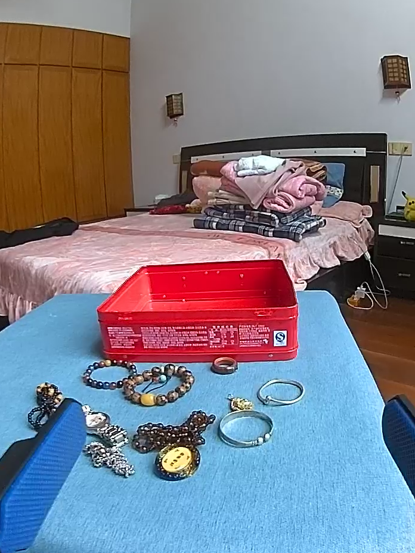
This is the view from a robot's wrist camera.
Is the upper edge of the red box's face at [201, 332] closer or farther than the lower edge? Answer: closer
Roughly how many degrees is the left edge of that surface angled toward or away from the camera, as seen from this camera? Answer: away from the camera by 8°
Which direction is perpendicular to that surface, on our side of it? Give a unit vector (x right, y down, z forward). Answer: x=-0.11, y=0.26, z=-0.96
